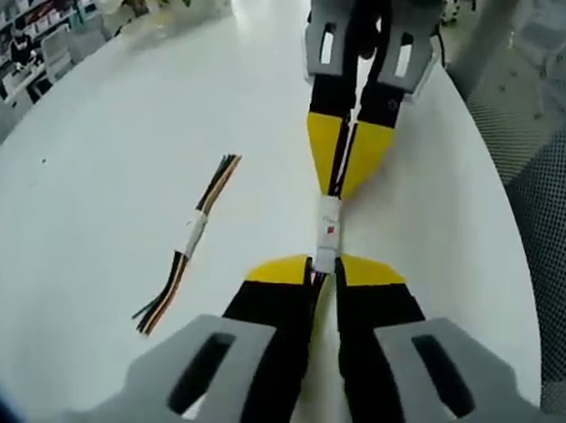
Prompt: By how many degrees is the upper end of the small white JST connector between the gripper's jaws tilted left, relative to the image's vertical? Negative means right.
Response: -4

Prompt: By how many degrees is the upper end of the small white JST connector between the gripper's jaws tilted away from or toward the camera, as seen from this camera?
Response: away from the camera by 32 degrees

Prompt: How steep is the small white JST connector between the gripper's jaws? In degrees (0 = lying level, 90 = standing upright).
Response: 5 degrees

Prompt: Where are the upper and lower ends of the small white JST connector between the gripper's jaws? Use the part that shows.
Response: (x=330, y=197) and (x=326, y=273)

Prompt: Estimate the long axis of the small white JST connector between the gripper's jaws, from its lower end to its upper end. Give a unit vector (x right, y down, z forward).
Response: [0.17, -0.80, 0.58]

